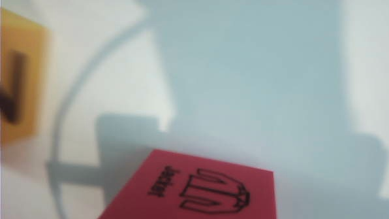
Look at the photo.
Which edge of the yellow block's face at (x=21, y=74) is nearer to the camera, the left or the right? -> left
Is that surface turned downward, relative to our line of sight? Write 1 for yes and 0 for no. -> 1
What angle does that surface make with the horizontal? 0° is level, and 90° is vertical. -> 77 degrees
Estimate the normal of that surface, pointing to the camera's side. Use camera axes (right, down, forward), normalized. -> x=0.84, y=0.38, z=-0.38
